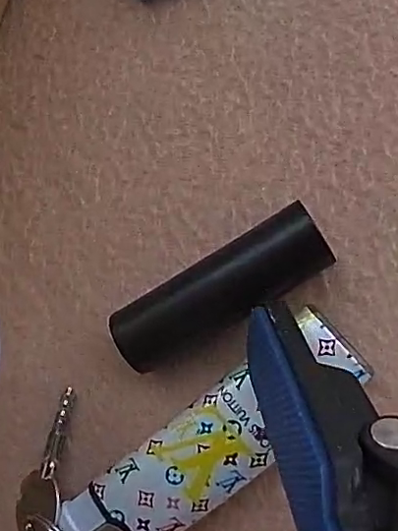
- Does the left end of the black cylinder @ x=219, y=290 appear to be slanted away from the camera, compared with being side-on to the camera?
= Yep
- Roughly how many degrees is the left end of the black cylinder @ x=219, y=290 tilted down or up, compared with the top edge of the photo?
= 31 deg down
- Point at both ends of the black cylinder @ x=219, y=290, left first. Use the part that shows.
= x=117, y=347 and x=318, y=229
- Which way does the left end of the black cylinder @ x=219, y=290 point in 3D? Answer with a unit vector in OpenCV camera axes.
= [-0.85, 0.51, 0.15]
